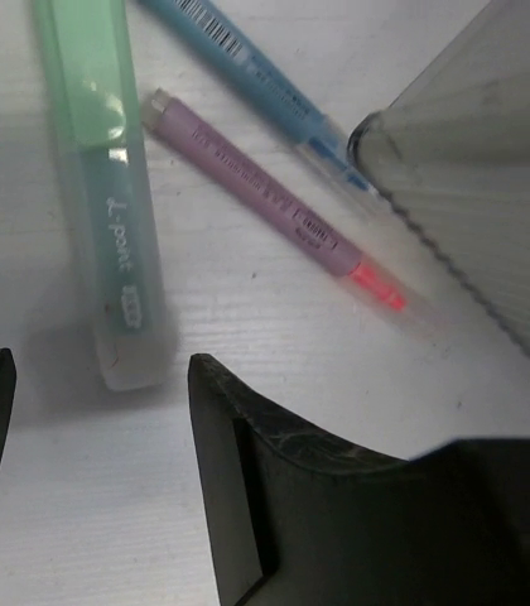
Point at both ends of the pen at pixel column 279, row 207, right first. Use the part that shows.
column 421, row 322 and column 146, row 100

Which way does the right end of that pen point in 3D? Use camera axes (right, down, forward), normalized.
[0.71, 0.55, 0.44]

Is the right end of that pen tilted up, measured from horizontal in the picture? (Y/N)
N

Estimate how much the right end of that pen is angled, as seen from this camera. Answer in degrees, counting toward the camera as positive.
-23

